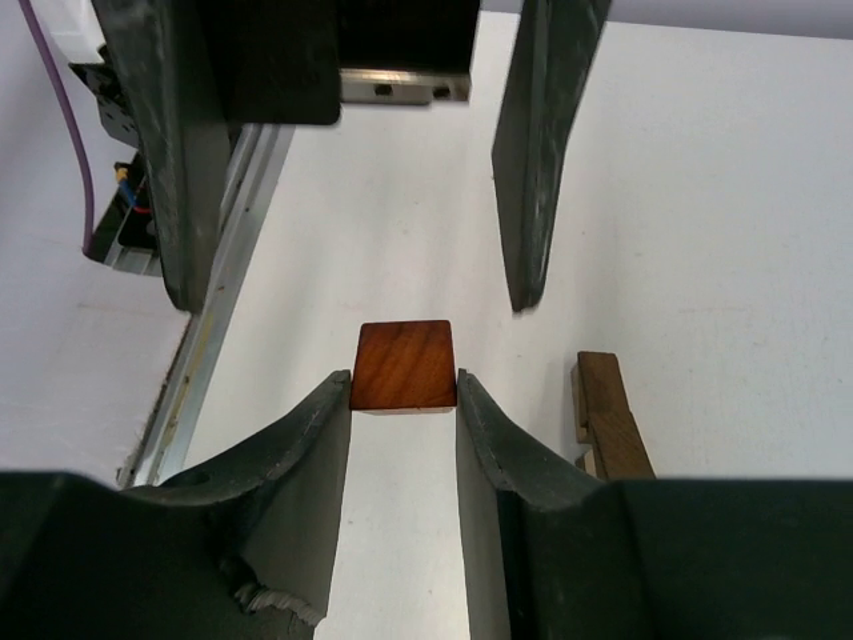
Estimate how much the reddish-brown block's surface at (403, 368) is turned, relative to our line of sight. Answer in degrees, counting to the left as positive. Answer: 2
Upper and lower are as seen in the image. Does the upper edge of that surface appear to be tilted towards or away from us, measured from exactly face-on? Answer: away from us
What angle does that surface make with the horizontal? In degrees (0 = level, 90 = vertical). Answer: 28 degrees
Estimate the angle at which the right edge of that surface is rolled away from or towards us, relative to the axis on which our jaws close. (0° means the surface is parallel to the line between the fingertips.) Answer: 0 degrees
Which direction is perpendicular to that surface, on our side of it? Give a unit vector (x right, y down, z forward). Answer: [0.01, -0.81, -0.58]
